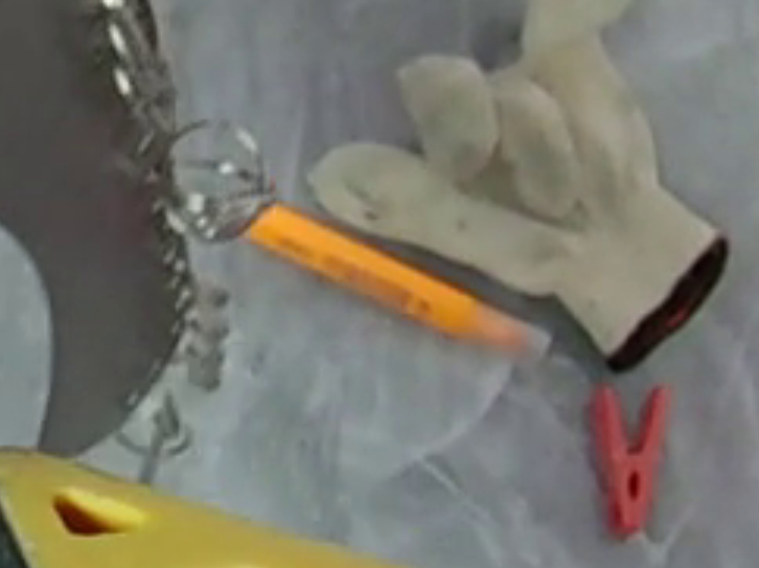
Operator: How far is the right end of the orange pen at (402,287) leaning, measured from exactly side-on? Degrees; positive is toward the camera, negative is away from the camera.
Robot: 1
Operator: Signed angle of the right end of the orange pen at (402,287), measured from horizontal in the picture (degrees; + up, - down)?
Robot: -25
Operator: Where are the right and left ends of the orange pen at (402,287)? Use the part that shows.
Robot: (546,352) and (255,219)
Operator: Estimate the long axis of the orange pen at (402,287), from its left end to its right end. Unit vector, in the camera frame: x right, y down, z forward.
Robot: x=0.90, y=0.43, z=-0.04
